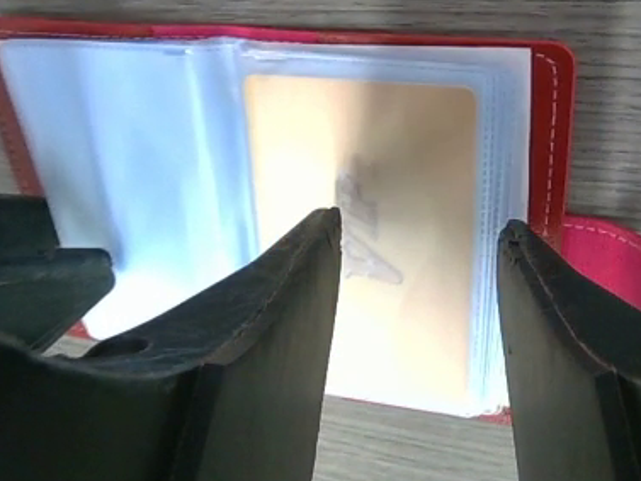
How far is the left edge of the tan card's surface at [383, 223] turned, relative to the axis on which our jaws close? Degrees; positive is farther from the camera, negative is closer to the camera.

15

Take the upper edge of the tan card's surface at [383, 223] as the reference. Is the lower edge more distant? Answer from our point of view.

yes

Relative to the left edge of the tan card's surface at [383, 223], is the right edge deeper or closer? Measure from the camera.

closer

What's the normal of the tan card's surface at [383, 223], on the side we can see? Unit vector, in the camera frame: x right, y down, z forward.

x=-0.40, y=0.44, z=-0.80

